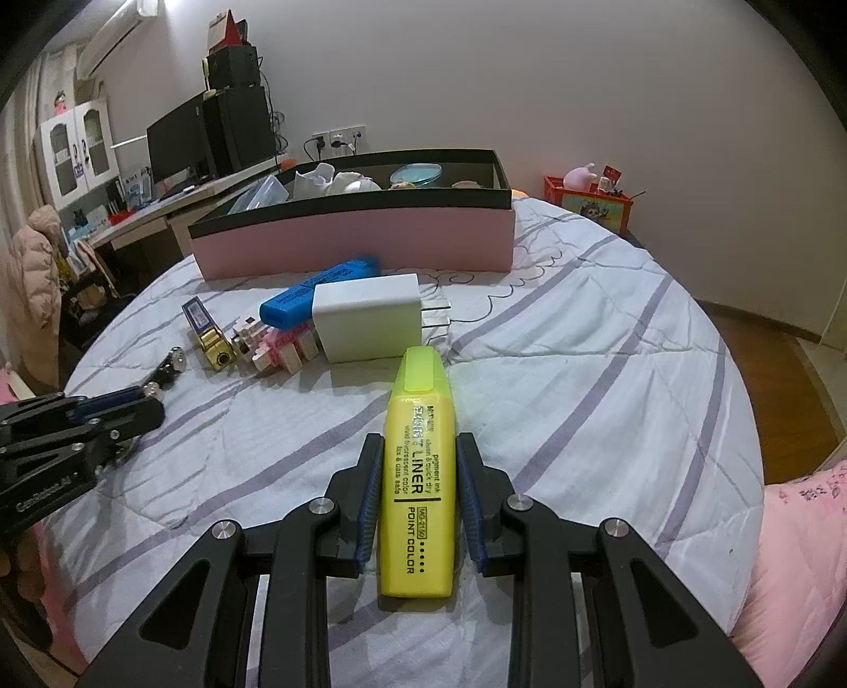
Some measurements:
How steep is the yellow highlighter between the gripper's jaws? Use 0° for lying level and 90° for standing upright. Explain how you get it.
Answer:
Ends: lower [418, 597]; upper [420, 346]
Axis, upper to lower (right, down, forward): x=0.00, y=0.69, z=-0.72
Up: x=-0.08, y=-0.77, z=-0.64
Result: 4 deg.
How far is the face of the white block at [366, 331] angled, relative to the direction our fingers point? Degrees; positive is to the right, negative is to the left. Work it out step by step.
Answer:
Normal (right, down, forward): x=0.11, y=0.66, z=-0.74
Fingers: x=-0.02, y=-0.20, z=0.98
Result: 6
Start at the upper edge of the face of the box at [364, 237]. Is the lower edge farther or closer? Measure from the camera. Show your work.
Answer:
Normal (right, down, forward): x=-0.16, y=0.62, z=-0.77
Result: Farther.
